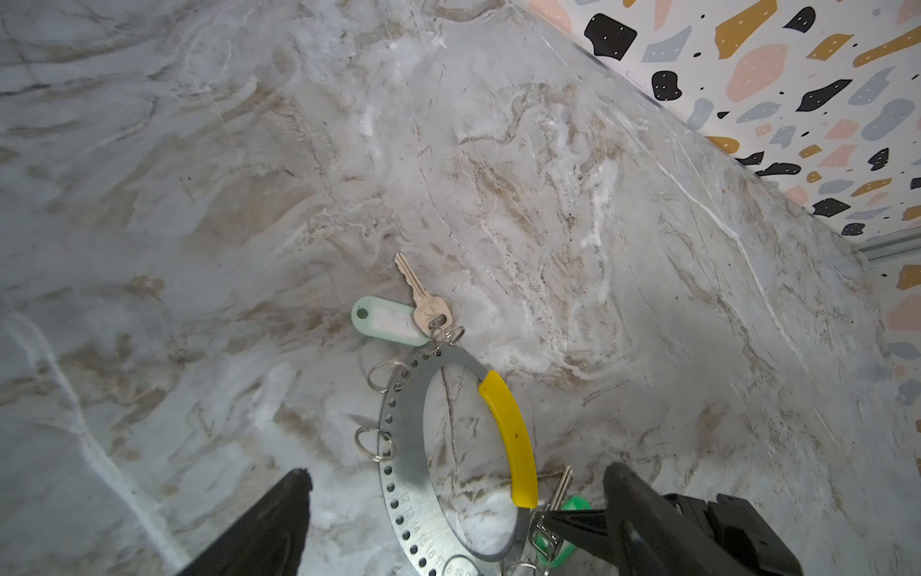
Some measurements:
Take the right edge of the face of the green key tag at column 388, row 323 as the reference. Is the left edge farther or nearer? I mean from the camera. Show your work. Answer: Normal (right, down, forward): (0.45, -0.28, -0.85)
Result: nearer
